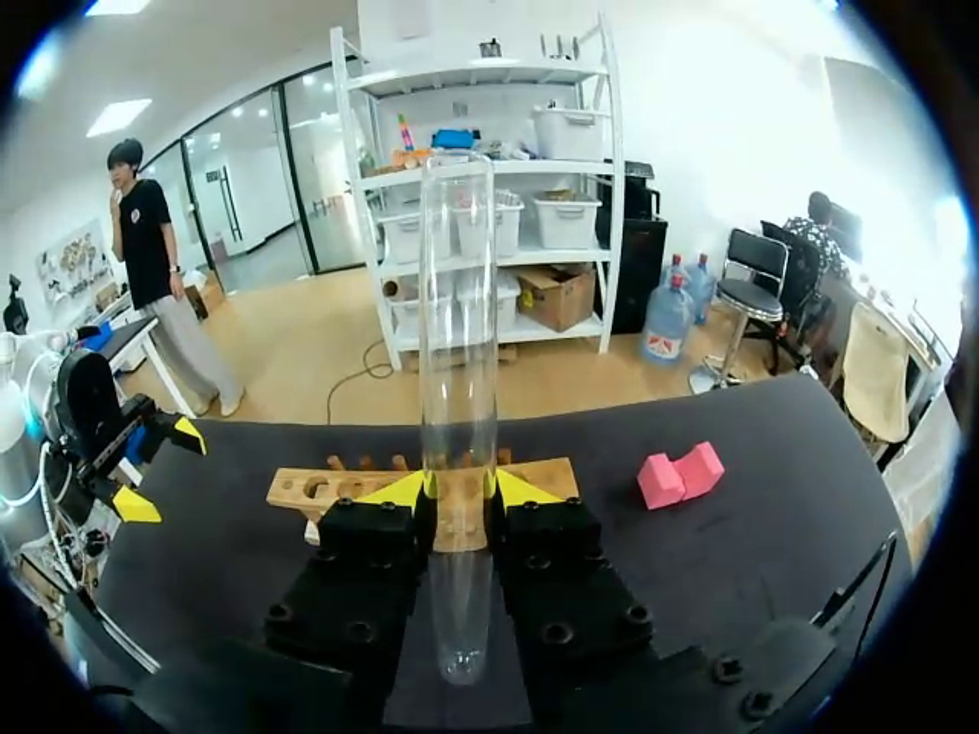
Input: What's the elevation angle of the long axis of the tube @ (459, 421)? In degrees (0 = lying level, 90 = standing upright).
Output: 50°.
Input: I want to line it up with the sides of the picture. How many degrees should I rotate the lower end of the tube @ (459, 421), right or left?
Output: Turn it left by 1°.
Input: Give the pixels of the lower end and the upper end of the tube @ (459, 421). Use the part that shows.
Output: (467, 684) and (458, 151)
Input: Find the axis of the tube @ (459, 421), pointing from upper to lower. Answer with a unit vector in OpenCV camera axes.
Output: [0.02, 1.00, -0.04]
